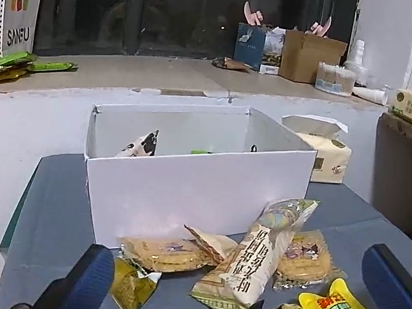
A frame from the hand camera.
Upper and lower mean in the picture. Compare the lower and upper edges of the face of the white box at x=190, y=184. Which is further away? the lower edge
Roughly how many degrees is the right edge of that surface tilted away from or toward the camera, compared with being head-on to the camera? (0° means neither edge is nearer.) 18° away from the camera
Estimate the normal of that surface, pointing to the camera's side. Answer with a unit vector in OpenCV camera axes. x=0.31, y=0.42, z=-0.85
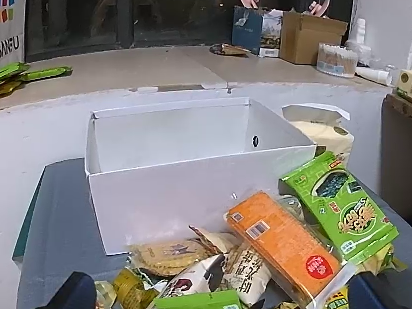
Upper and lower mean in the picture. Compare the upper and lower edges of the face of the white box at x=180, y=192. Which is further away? the lower edge
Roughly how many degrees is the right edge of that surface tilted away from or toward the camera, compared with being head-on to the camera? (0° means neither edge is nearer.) 17° away from the camera
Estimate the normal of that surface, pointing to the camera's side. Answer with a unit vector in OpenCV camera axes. x=0.31, y=0.45, z=-0.83
